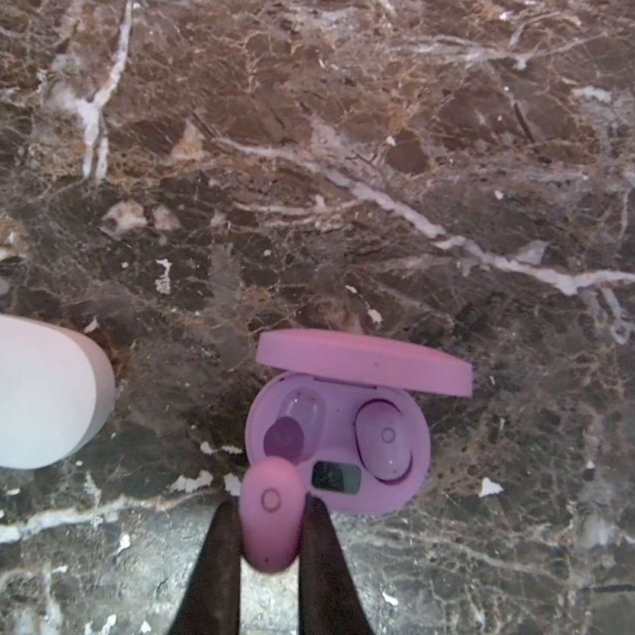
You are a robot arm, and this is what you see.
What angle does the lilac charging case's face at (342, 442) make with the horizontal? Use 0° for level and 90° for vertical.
1°

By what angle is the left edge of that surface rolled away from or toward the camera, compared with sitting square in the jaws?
Toward by 1°

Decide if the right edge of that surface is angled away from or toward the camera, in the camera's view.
Away

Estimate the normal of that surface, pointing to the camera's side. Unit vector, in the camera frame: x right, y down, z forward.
x=0.17, y=-0.05, z=-0.98

